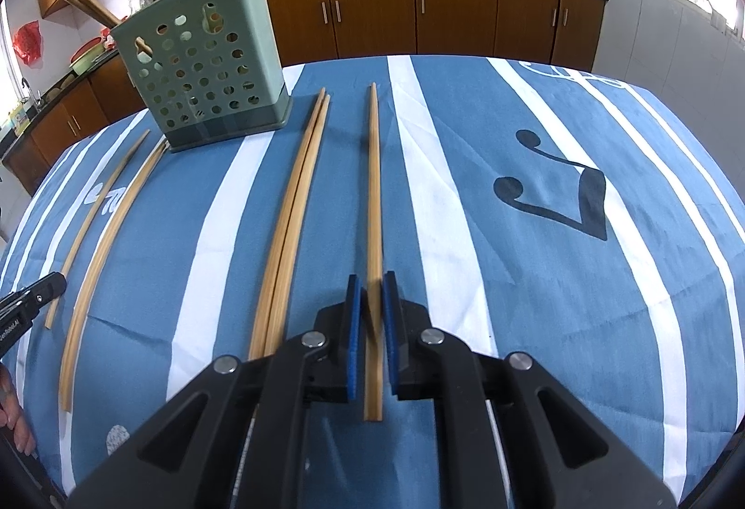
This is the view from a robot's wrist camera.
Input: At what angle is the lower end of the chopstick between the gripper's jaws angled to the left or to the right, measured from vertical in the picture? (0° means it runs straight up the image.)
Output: 0 deg
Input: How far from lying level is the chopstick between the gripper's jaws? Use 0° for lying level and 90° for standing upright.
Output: 1 deg
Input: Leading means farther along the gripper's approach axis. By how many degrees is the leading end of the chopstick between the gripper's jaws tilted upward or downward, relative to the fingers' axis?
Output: up by 35 deg
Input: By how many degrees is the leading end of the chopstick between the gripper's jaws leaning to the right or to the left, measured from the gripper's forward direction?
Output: 0 deg
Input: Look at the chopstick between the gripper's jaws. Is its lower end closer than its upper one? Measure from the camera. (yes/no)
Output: yes
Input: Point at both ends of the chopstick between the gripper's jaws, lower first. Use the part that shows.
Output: x=374, y=420 and x=373, y=82
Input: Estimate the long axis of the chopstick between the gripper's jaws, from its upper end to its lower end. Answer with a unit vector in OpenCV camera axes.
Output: [0.00, 0.84, -0.54]
